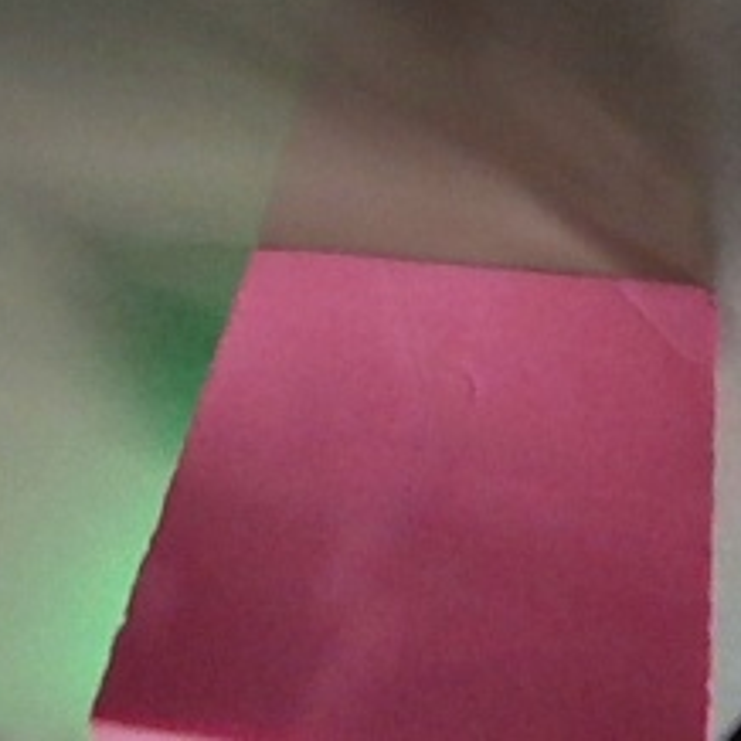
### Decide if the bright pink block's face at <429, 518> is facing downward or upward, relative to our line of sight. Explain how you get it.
Normal (right, down, forward): (-0.11, -0.58, -0.80)
Result: Upward.

